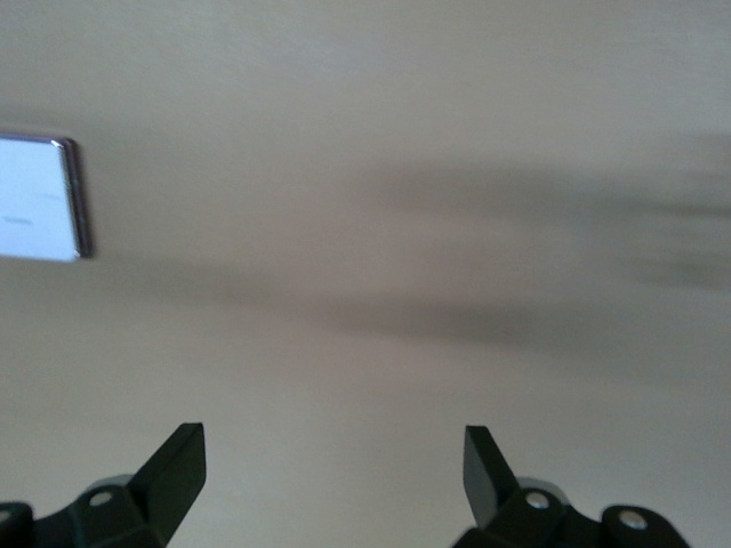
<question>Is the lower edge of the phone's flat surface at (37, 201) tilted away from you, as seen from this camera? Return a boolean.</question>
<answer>true</answer>
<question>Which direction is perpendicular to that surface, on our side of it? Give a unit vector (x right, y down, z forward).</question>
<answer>x=0.02, y=0.39, z=-0.92</answer>
